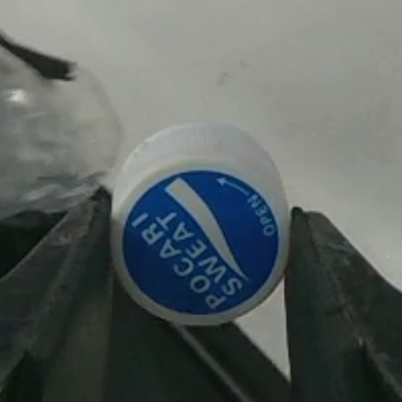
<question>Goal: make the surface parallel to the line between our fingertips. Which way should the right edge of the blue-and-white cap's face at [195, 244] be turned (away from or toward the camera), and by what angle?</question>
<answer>Turn it away from the camera by 2°</answer>
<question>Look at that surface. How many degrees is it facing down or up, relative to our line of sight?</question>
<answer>Down by 18°</answer>
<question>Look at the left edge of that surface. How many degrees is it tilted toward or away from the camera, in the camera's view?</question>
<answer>Away by 3°</answer>
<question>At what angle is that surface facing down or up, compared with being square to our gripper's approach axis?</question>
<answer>Up by 41°</answer>
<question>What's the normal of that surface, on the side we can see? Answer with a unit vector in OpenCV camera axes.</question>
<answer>x=-0.04, y=0.25, z=-0.97</answer>
